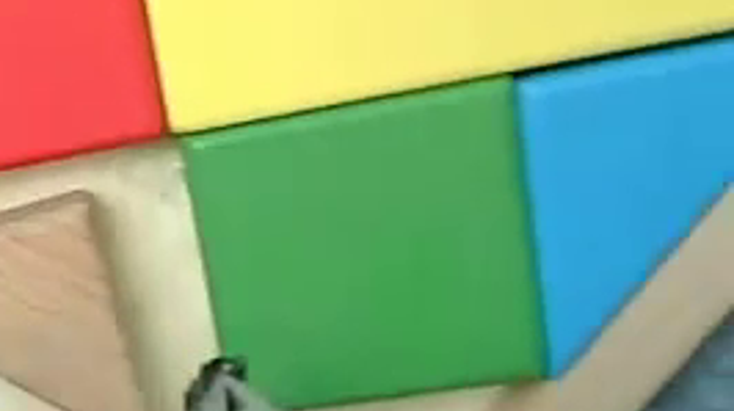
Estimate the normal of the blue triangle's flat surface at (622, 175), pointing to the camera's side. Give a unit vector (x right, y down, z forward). x=0.22, y=0.26, z=-0.94
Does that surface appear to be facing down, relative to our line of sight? yes
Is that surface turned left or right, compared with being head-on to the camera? right
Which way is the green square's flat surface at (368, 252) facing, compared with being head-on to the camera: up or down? down
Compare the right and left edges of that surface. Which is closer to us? left
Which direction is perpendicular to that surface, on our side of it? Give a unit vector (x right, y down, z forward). x=0.23, y=0.25, z=-0.94
